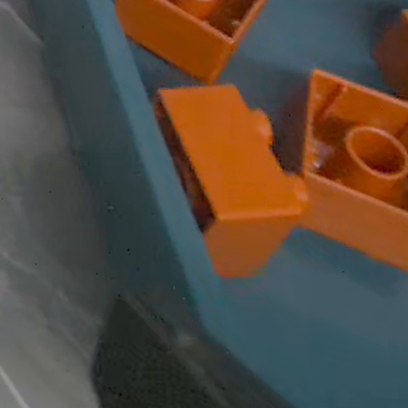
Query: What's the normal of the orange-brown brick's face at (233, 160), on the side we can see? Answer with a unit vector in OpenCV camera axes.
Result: [0.23, -0.37, -0.90]
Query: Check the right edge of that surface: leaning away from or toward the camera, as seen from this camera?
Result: away
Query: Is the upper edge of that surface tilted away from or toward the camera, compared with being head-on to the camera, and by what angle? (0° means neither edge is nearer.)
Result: away by 25 degrees
